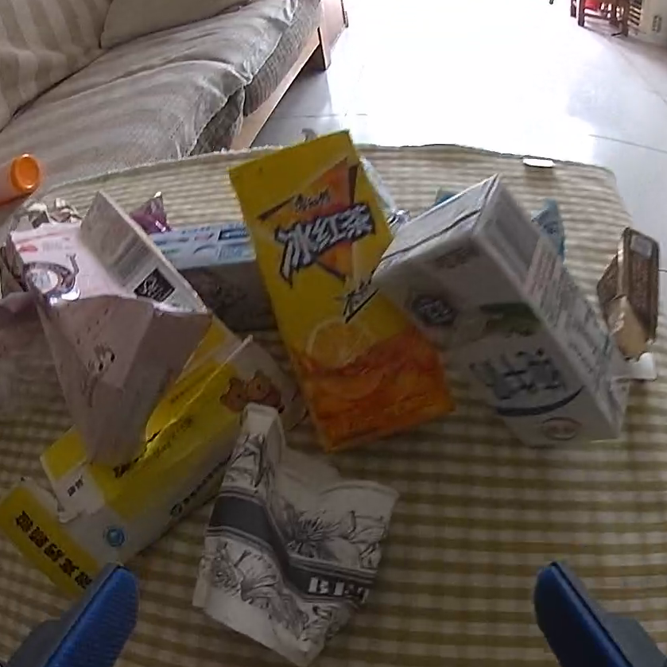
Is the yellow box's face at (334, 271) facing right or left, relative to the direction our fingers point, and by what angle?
3 degrees left
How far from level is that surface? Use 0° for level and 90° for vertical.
36 degrees
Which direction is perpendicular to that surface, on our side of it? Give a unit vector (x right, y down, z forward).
(-0.06, -0.06, -1.00)
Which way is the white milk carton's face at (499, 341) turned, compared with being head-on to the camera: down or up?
down
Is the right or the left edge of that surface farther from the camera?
left
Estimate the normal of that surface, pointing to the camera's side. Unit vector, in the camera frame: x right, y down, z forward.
(-0.44, 0.73, -0.53)
